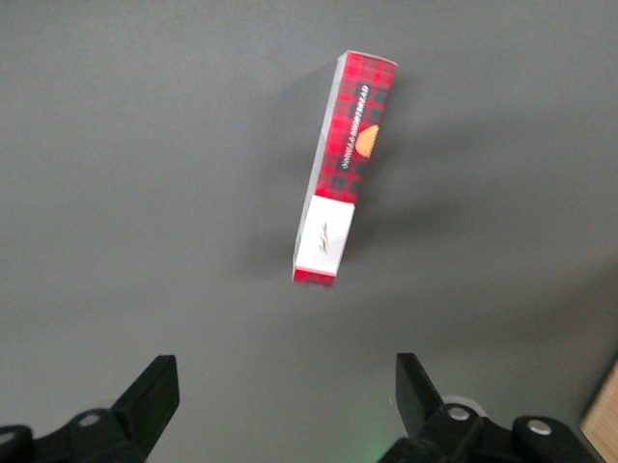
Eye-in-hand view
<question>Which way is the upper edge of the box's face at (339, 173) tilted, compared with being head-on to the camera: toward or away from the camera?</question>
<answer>Toward the camera</answer>
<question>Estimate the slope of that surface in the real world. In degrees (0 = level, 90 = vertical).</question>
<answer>3 degrees</answer>
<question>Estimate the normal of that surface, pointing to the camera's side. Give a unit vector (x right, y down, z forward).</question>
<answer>(0.01, 0.42, -0.91)</answer>
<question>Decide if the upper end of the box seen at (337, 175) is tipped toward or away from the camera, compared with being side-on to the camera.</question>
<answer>Toward the camera</answer>
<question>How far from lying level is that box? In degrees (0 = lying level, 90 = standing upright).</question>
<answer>3 degrees</answer>
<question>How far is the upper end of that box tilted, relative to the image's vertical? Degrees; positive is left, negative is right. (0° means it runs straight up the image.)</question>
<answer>-15</answer>
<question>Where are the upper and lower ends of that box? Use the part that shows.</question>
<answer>(370, 54) and (307, 285)</answer>
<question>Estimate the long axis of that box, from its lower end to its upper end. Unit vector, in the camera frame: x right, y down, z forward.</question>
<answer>(0.23, -0.89, -0.40)</answer>
